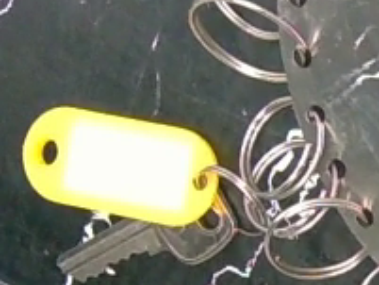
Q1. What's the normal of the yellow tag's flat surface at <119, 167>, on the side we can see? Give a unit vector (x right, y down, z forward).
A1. [-0.58, 0.02, -0.81]

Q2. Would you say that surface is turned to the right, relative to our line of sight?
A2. No

